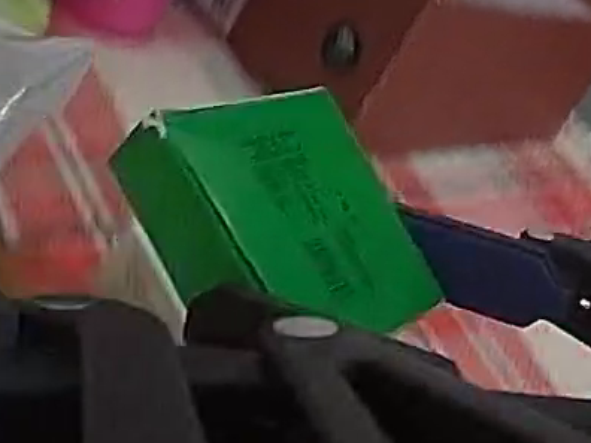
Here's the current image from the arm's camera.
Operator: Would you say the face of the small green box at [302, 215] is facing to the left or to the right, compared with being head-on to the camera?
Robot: right
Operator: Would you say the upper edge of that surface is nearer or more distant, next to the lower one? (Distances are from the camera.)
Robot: more distant
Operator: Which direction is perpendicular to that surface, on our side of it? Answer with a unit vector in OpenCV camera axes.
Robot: (0.61, -0.43, -0.66)
